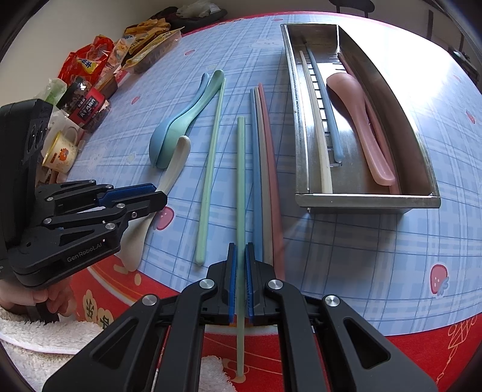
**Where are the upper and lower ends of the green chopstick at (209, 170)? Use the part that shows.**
(225, 77) and (200, 264)

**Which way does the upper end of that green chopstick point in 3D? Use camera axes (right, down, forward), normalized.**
(0.04, -0.93, 0.36)

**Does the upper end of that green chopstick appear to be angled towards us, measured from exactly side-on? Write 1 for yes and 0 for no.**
0

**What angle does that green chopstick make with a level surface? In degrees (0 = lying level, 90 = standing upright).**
0°

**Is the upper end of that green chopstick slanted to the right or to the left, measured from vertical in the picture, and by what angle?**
Right by 8°

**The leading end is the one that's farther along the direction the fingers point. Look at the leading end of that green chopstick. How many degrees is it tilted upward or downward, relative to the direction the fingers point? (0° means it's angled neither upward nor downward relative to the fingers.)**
Up by 56°

